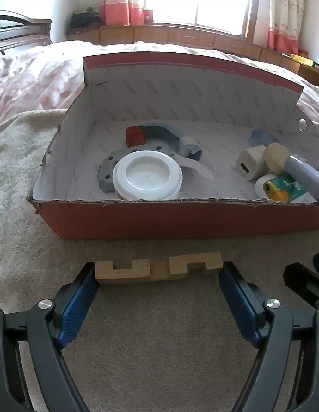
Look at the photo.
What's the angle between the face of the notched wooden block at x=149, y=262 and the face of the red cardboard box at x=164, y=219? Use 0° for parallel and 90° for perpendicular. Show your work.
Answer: Normal (right, down, forward): [0.02, -0.62, -0.78]
Other normal: [0.03, 0.84, -0.55]
Result: 85 degrees
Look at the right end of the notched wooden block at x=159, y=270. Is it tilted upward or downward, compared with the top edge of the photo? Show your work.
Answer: Ends: right x=222, y=258; left x=95, y=277
Result: upward
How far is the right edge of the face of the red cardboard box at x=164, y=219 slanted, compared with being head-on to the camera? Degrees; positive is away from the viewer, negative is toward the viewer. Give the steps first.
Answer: Normal (right, down, forward): [0.03, 0.84, -0.55]
Result: 5
